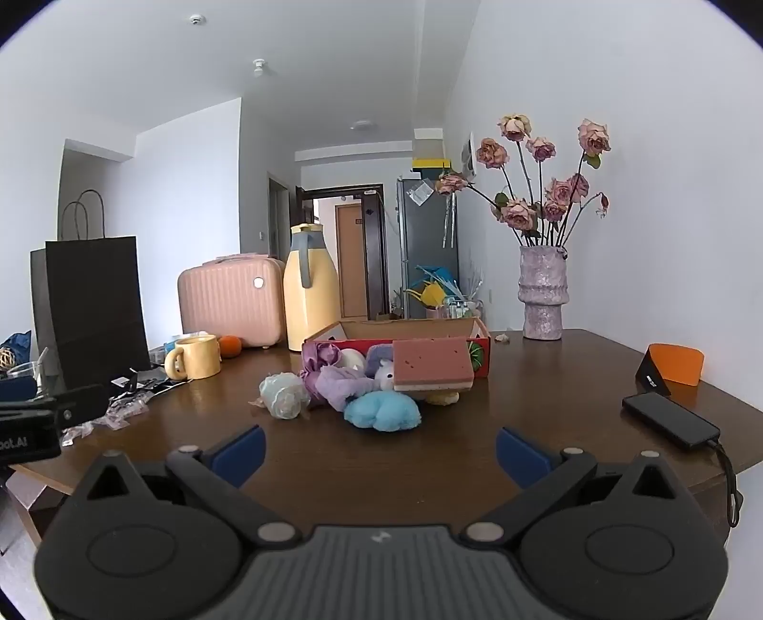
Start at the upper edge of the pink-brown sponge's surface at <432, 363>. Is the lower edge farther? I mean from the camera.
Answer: no
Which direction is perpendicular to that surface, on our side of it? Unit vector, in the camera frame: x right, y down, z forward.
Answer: x=-0.11, y=-0.74, z=-0.66
